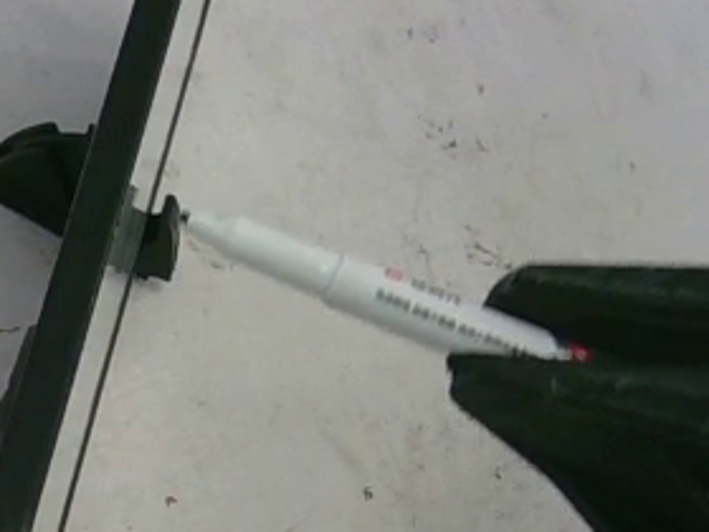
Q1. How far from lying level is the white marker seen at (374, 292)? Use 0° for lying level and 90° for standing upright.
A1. 29°

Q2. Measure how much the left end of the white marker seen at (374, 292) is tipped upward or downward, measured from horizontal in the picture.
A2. 21° upward

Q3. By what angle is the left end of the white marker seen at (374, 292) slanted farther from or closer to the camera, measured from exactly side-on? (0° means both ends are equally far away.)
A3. 2° closer to the camera

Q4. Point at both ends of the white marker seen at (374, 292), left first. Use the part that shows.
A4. (184, 220) and (578, 370)

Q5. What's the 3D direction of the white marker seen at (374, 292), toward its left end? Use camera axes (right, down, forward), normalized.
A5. [-0.92, -0.38, 0.00]

